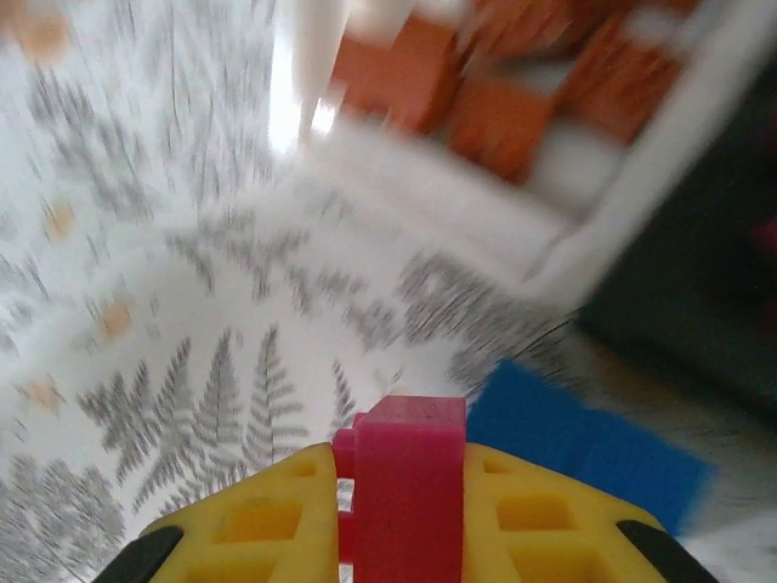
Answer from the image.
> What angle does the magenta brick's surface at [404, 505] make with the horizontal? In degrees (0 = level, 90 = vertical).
12 deg
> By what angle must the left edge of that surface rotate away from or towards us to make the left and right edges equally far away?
turn it towards us by 6 deg
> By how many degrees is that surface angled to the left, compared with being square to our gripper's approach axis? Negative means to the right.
7
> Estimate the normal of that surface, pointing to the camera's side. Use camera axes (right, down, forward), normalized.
x=-0.12, y=-0.01, z=-0.99
